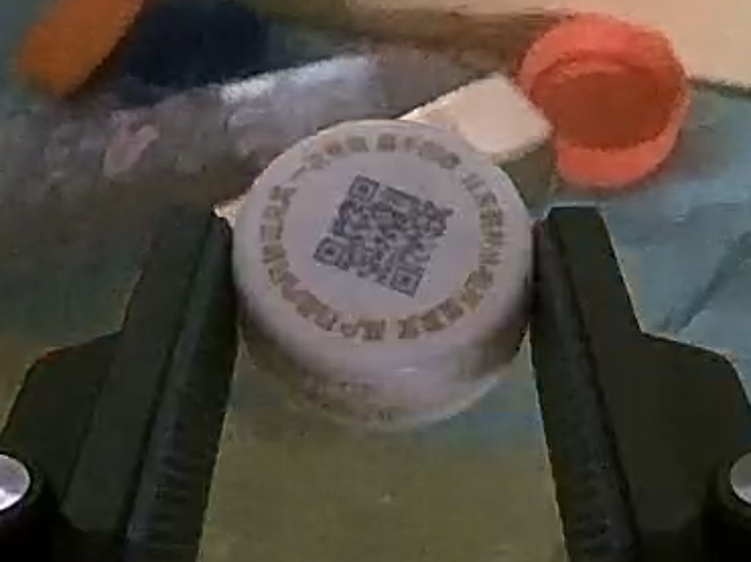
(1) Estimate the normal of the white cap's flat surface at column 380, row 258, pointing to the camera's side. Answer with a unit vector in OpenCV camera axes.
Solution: x=-0.05, y=-0.43, z=-0.90
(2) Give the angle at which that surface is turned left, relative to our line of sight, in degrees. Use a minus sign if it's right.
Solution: 3
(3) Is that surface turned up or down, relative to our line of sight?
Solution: up
